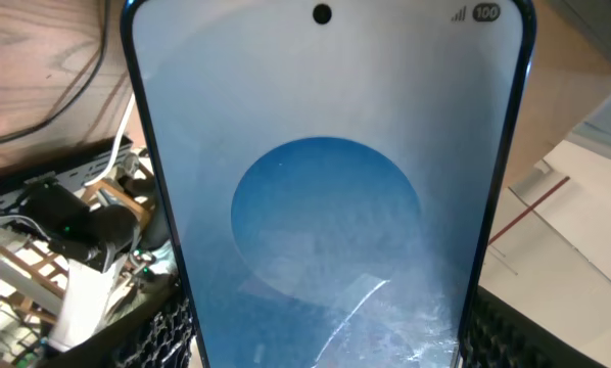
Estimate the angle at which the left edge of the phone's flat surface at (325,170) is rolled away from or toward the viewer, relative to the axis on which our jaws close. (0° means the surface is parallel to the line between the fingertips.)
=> 2° away.
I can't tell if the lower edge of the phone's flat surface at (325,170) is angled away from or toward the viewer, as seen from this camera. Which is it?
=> Away.
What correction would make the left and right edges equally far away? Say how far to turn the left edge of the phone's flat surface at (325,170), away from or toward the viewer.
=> Turn it 3° toward the viewer.
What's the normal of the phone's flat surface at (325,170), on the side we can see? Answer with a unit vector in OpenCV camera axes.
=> x=-0.11, y=0.38, z=-0.92
